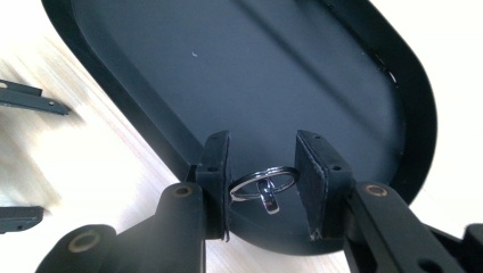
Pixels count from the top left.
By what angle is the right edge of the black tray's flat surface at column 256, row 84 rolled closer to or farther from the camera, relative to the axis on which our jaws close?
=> closer by 5°
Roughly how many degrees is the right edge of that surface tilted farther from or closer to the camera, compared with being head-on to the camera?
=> closer by 1°
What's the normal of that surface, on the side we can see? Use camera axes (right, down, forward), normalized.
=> x=-0.08, y=0.02, z=-1.00
